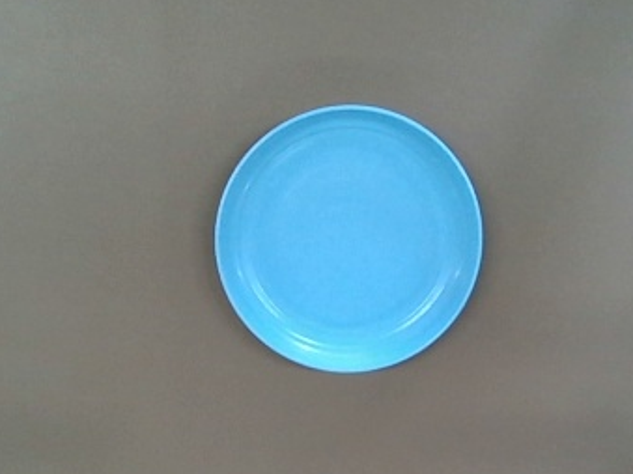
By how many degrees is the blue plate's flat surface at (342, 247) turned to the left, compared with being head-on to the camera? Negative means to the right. 0
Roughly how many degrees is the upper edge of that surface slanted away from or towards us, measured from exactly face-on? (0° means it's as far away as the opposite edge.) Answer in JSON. {"direction": "towards", "degrees": 7}
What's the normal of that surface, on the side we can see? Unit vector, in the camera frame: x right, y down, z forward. [-0.03, 0.11, -0.99]
